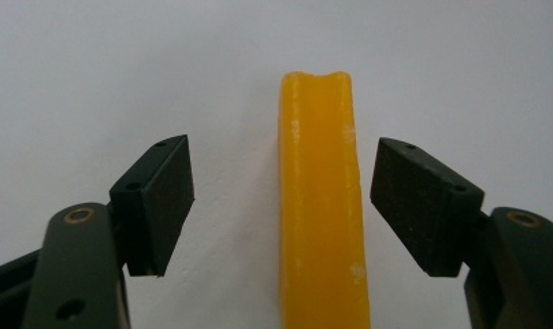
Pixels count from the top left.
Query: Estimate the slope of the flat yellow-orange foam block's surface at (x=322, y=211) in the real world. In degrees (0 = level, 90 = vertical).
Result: 2°
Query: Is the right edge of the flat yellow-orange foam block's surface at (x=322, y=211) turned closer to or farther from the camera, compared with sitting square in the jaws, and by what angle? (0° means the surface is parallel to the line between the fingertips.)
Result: closer by 2°
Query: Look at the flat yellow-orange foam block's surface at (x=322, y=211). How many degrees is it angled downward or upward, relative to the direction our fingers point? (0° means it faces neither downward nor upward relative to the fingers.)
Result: up by 34°
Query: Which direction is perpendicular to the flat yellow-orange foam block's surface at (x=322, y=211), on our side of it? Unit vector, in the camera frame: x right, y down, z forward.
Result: (0.01, -0.29, -0.96)
